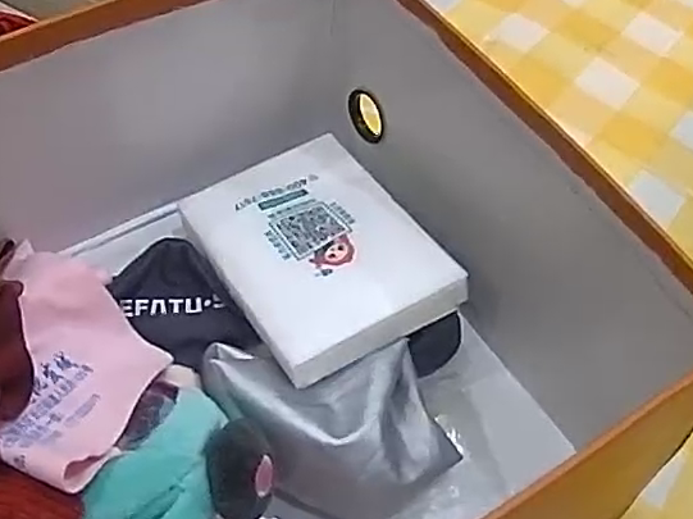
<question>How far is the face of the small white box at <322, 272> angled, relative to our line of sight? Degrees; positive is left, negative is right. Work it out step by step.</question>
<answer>Normal (right, down, forward): (-0.11, -0.65, -0.75)
Result: 10</answer>
